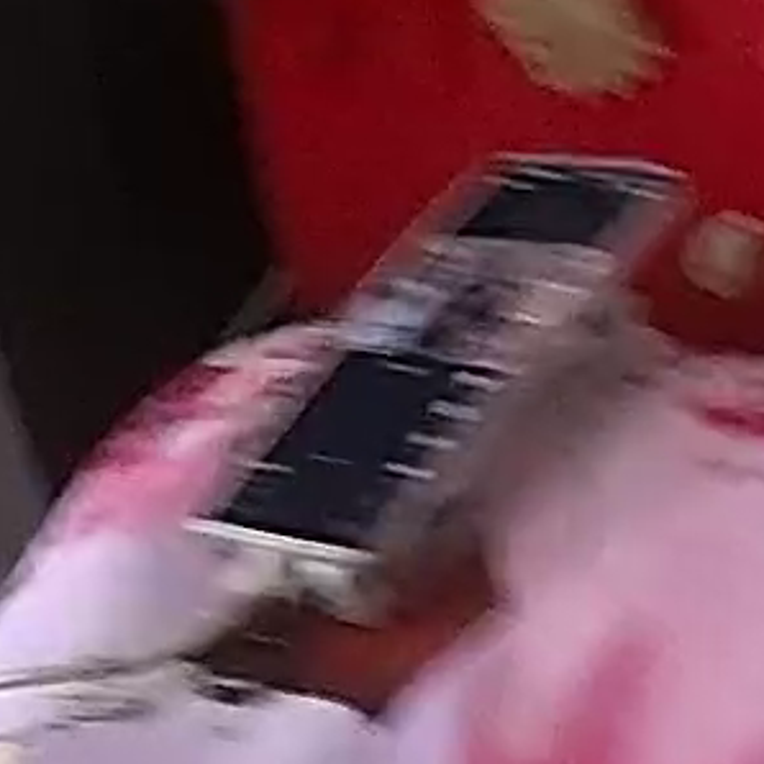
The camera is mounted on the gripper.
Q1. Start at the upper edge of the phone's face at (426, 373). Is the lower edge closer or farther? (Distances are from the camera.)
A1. Closer.

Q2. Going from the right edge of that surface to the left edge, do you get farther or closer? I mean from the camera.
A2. Farther.

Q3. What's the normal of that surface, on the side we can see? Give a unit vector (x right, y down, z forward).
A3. x=-0.39, y=-0.72, z=-0.57

